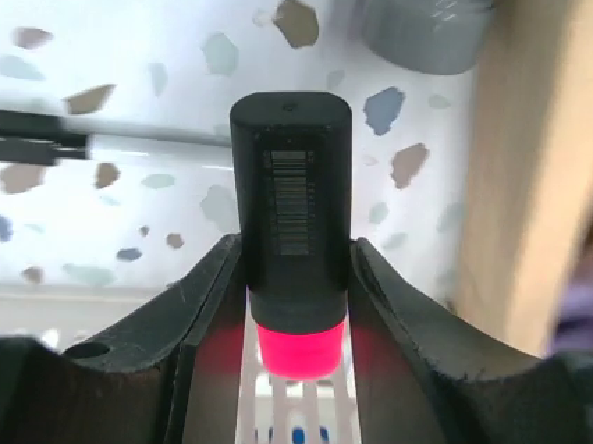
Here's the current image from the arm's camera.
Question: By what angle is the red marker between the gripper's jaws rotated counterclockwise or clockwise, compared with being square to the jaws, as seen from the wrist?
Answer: CCW by 2°.

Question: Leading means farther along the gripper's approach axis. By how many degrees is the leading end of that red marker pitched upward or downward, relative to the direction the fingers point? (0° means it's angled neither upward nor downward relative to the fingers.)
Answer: Up by 73°.

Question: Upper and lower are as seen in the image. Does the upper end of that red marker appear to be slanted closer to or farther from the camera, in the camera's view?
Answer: Closer.

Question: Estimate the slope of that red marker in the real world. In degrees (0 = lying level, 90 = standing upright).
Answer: 8°.

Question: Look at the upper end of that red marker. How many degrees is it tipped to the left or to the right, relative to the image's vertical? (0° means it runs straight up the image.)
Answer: Left by 3°.

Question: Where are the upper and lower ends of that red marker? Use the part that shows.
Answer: (x=289, y=91) and (x=304, y=379)

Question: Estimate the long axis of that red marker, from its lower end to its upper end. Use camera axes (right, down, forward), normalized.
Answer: x=-0.04, y=-0.80, z=-0.61

